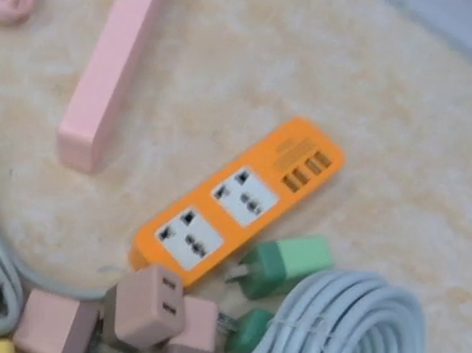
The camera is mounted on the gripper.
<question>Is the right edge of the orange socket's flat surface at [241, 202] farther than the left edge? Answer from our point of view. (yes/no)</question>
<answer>yes</answer>
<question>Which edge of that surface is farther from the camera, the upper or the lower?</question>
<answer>upper</answer>
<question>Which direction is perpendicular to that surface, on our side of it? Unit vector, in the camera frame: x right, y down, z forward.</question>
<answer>[0.26, -0.51, -0.82]</answer>
